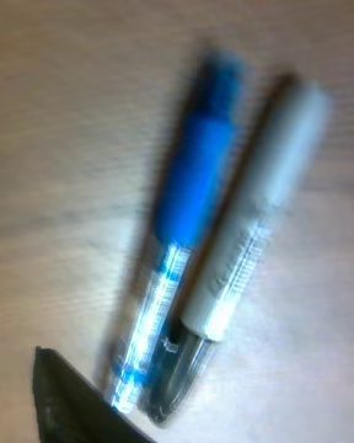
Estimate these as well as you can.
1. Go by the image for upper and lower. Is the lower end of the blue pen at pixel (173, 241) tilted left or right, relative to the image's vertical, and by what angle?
Left by 19 degrees
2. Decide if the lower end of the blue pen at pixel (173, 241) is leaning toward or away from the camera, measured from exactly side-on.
Away
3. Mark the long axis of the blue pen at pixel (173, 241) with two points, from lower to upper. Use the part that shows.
(115, 409) and (234, 58)
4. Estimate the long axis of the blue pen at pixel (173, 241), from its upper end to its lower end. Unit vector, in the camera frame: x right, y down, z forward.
[-0.26, 0.89, 0.38]
